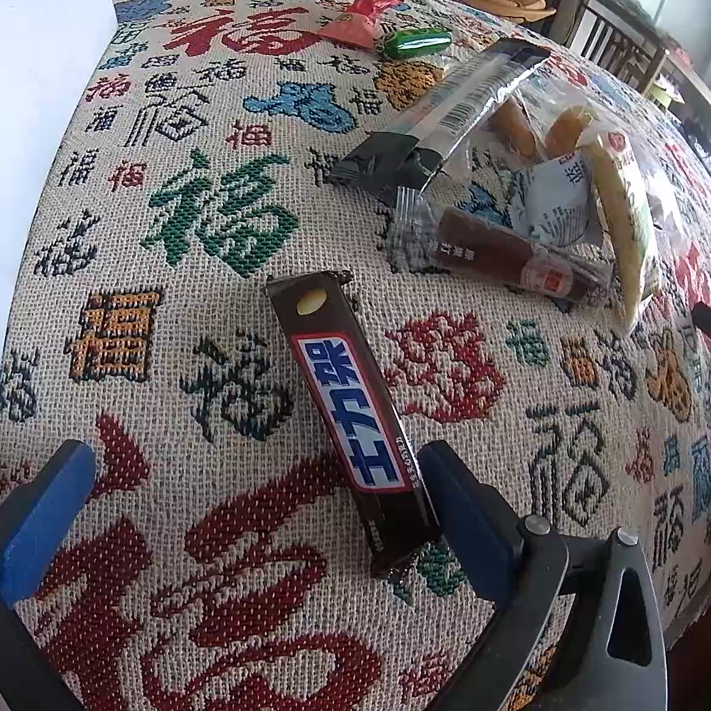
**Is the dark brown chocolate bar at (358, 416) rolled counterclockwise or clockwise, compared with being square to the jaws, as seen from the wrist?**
counterclockwise

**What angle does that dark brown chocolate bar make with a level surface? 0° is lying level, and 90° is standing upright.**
6°

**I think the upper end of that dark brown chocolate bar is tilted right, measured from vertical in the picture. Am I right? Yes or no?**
no

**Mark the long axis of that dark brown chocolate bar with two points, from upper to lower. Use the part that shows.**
(295, 269) and (413, 564)

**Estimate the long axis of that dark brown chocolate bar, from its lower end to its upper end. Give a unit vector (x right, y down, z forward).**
(-0.40, -0.91, 0.13)

